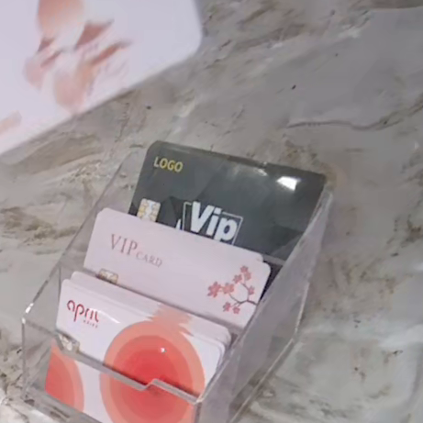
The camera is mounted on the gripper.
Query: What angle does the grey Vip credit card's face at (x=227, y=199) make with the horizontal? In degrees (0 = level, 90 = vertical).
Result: 43°
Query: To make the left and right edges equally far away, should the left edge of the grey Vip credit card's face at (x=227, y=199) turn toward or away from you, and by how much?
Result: turn it toward me by 22°
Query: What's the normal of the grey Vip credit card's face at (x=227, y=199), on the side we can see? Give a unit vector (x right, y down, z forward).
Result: [-0.39, -0.15, -0.91]
